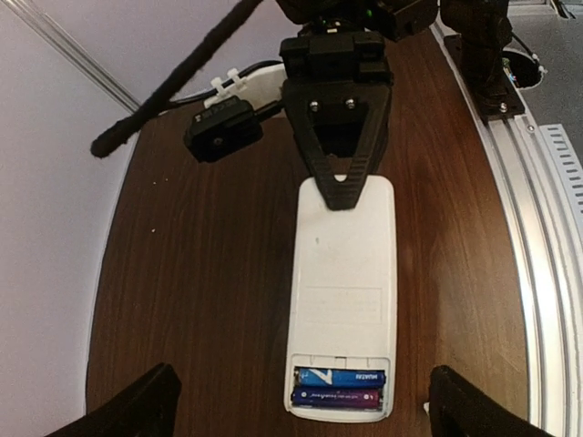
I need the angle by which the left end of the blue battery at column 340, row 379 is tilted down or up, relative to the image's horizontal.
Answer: Up by 2°.
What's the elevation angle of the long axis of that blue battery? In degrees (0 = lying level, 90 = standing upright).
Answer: 8°.
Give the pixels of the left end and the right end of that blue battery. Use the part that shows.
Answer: column 295, row 376 and column 385, row 379
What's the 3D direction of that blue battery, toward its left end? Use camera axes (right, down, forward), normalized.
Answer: [-0.96, 0.06, 0.27]
